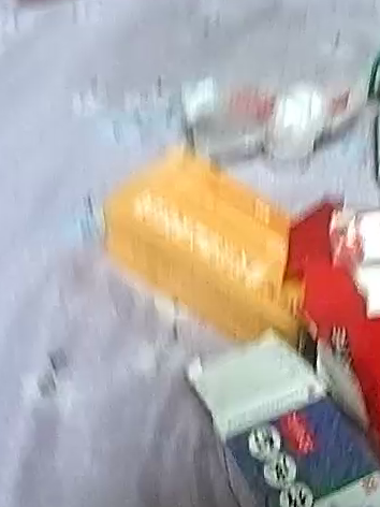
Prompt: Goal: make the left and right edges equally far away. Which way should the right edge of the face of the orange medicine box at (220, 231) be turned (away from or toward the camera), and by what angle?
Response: Turn it away from the camera by 2°.

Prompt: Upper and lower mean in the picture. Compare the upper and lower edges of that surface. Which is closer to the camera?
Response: Lower.

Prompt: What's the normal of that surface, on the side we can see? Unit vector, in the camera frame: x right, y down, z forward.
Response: [-0.06, -0.69, -0.72]

